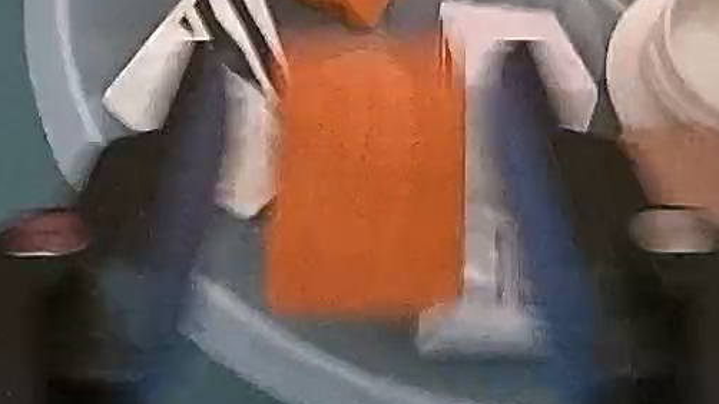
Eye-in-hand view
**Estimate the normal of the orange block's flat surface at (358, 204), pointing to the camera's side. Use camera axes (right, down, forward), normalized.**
x=-0.17, y=0.38, z=-0.91

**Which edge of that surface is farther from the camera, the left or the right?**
The left edge.

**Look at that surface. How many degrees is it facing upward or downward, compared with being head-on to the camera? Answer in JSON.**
{"direction": "down", "degrees": 23}

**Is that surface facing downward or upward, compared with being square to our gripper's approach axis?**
Up.

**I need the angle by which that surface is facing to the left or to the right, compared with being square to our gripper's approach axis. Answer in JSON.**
{"direction": "left", "degrees": 10}

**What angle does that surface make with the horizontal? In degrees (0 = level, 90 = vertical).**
49 degrees.

